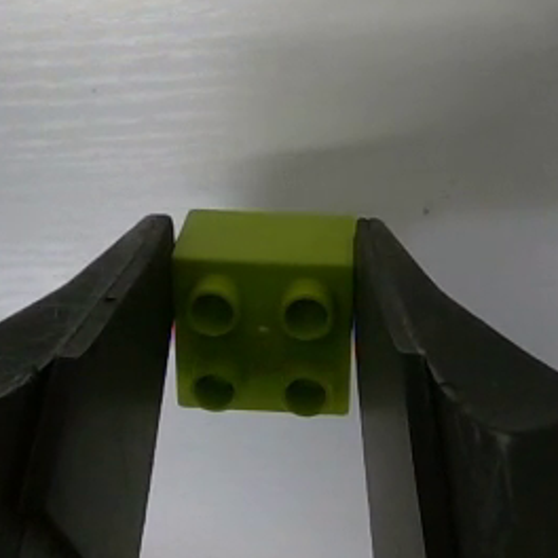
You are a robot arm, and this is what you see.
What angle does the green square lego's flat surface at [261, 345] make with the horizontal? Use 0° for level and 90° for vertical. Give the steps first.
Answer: Normal (right, down, forward): [-0.08, 0.48, -0.87]
Up: [-0.06, 0.41, -0.91]
Result: 5 degrees
